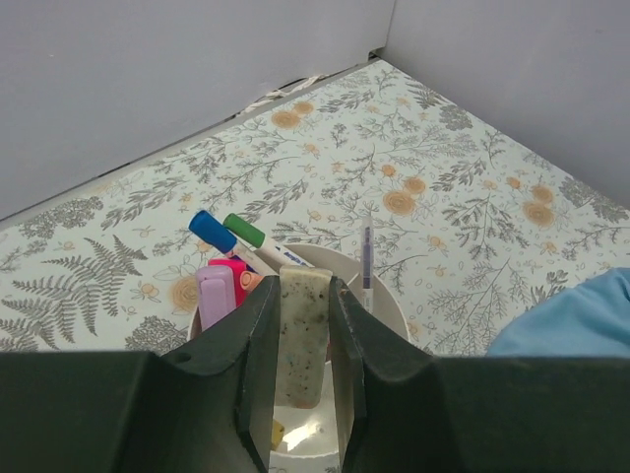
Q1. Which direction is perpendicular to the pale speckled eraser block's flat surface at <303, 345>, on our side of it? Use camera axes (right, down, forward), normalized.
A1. x=-0.12, y=0.19, z=-0.97

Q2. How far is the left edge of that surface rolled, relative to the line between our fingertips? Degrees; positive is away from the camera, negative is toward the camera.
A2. 8

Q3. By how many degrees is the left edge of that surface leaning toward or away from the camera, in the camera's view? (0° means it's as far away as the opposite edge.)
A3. away from the camera by 10 degrees

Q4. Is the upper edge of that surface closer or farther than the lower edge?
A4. closer

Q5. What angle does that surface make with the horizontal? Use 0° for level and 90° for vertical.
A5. 50 degrees

